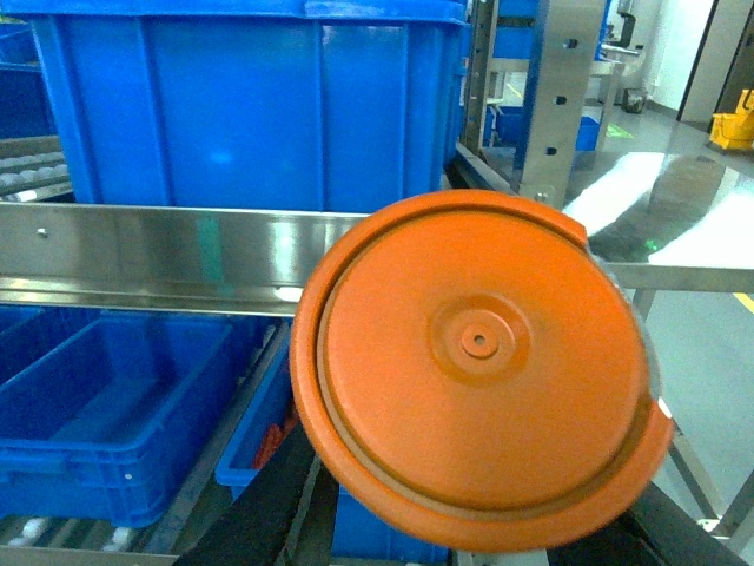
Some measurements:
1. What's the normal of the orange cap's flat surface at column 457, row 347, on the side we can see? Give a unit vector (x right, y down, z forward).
x=-0.01, y=-0.13, z=-0.99
